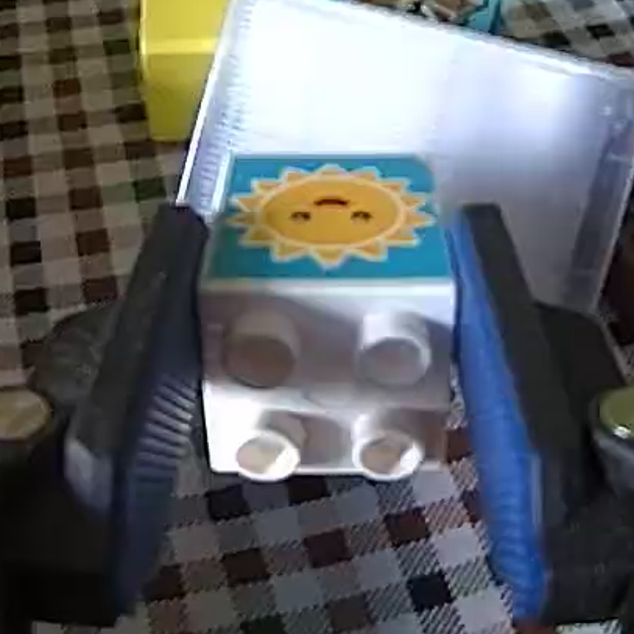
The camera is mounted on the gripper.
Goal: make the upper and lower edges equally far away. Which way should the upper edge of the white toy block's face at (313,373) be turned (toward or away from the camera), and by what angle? Turn it away from the camera by 35 degrees.
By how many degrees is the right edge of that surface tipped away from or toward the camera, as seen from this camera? Toward by 1 degree.
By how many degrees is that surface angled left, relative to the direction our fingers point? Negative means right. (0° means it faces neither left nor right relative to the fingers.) 1
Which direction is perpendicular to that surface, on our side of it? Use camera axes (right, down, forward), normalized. x=0.00, y=0.52, z=-0.86
